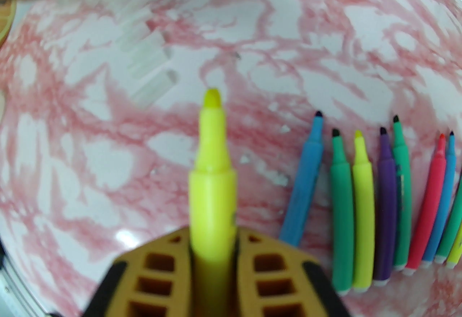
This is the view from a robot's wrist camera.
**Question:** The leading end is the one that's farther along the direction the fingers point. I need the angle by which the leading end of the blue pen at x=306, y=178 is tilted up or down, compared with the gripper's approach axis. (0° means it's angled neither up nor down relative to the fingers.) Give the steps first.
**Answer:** Ends: upper x=320, y=111; lower x=287, y=244
Axis, lower to upper (right, down, forward): [0.29, -0.95, 0.15]
Fingers: [-0.05, -0.59, 0.81]
Result: Up by 46°

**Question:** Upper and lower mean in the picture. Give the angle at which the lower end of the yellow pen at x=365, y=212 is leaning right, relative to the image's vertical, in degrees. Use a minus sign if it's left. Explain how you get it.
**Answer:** Ends: lower x=360, y=292; upper x=357, y=130
Result: 1

